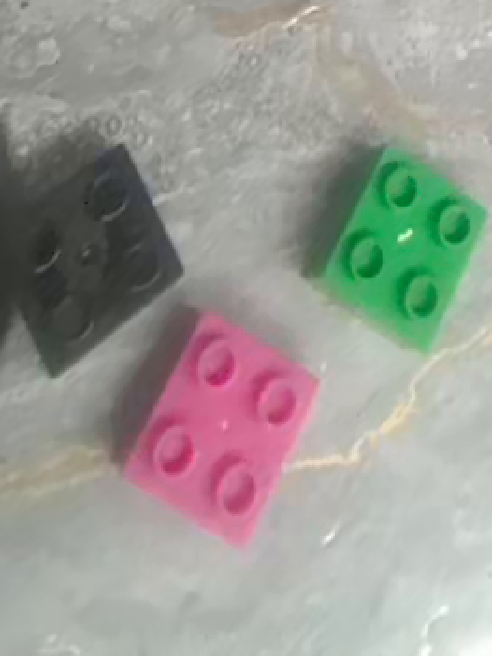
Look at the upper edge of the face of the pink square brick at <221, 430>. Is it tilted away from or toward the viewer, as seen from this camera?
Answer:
toward
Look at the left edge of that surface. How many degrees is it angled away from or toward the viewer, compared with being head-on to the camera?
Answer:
toward by 6°
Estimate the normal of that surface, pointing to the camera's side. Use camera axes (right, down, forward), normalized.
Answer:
x=0.11, y=0.10, z=-0.99
